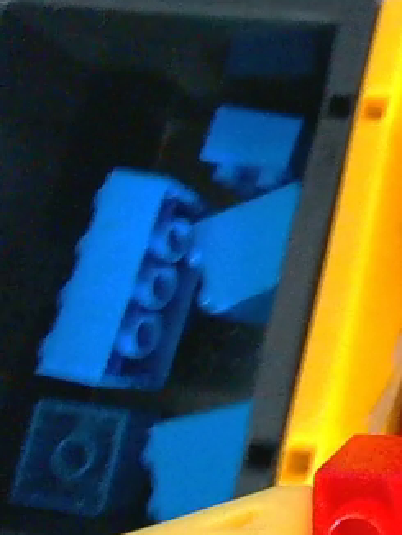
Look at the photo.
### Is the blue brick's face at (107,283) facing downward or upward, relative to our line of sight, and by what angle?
Up by 16 degrees.

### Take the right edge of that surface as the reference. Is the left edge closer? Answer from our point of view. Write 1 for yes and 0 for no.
0

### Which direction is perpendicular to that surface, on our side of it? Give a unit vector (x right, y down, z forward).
[-0.49, -0.24, -0.84]

